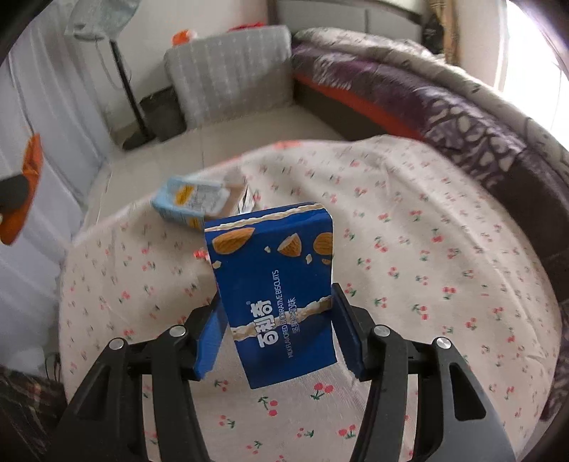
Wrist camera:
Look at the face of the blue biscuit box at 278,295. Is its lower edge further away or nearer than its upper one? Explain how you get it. Normal (right, down, forward): [0.28, 0.13, -0.95]
Result: further away
